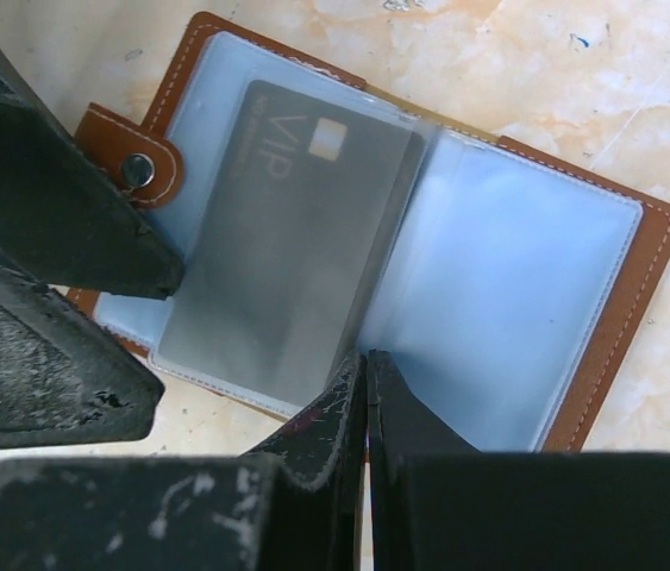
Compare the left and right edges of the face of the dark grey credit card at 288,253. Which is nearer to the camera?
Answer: The right edge
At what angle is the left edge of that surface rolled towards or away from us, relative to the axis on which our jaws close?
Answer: 2° away from us
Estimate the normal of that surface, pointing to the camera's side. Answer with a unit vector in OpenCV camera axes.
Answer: (-0.12, 0.01, -0.99)
